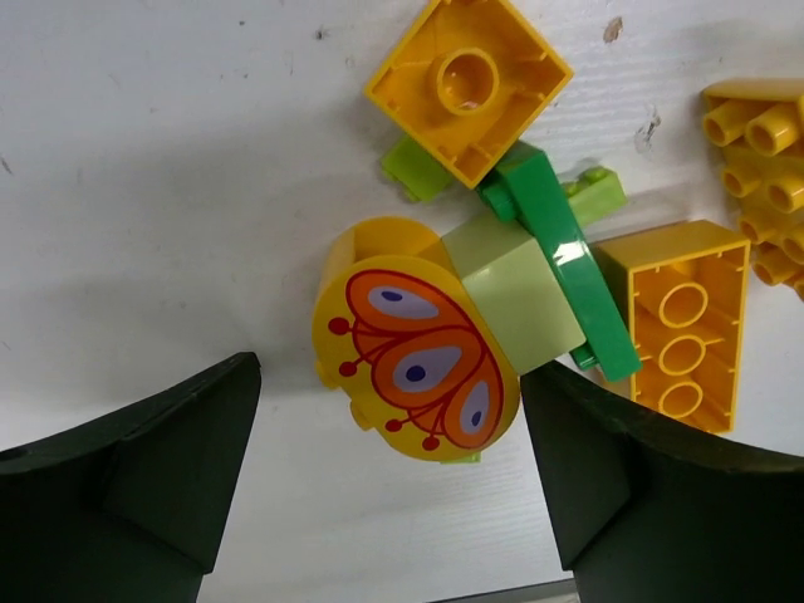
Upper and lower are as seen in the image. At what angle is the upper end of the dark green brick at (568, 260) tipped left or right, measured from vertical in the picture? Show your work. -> Ends: upper (509, 148); lower (628, 376)
Result: 27 degrees left
